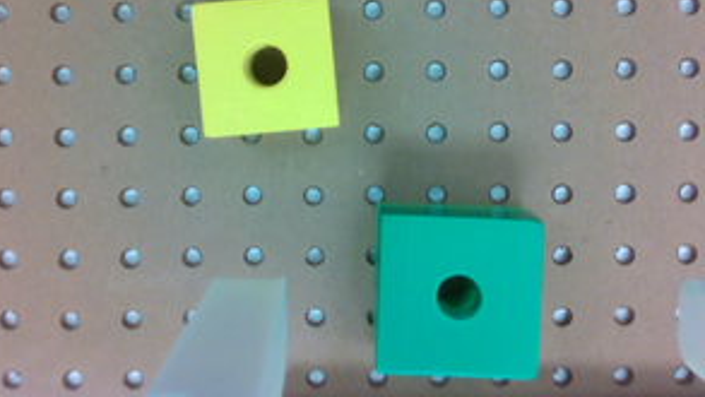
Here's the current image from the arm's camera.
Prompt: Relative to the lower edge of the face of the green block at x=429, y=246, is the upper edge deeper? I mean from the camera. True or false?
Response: False

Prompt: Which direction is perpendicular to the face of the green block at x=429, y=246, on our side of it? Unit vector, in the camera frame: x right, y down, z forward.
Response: [0.03, 0.18, -0.98]

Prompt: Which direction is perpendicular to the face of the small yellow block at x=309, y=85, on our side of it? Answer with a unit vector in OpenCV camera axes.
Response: [0.05, 0.17, -0.98]

